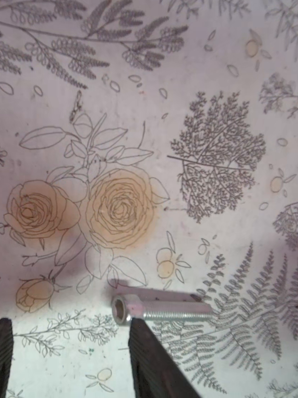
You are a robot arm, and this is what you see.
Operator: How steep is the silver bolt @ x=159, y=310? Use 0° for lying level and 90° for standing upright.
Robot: 10 degrees
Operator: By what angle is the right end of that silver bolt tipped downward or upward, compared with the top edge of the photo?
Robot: down by 3 degrees
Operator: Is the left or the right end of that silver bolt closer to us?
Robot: left
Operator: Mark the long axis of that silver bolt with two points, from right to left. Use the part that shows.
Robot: x=213, y=313 and x=111, y=308
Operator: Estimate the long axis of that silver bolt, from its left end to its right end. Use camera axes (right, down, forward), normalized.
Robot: [0.70, 0.22, 0.68]
